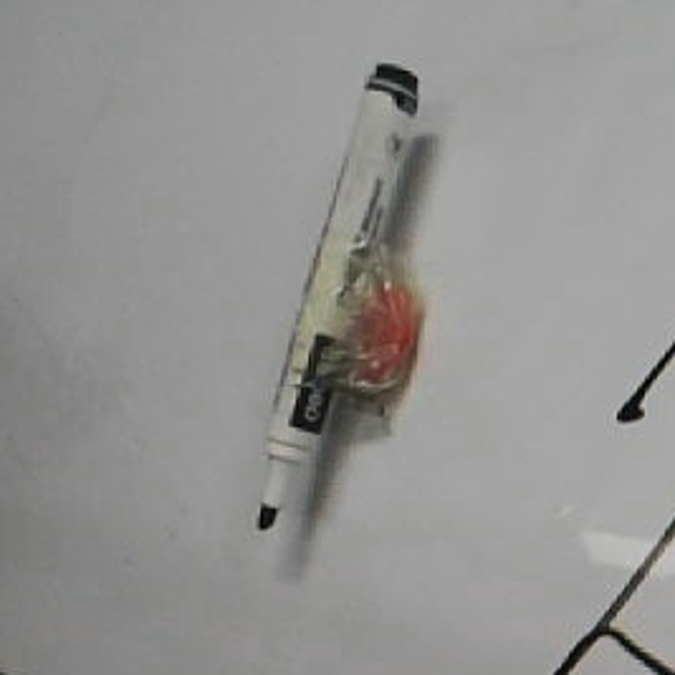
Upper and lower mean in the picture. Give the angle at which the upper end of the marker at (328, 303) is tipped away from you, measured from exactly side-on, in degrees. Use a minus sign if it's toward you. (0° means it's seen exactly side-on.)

2

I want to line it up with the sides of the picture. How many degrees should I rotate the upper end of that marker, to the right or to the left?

Turn it 16 degrees left.

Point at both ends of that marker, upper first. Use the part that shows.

(398, 66) and (261, 529)

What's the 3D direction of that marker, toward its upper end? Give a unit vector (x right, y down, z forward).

x=0.30, y=-0.96, z=0.01

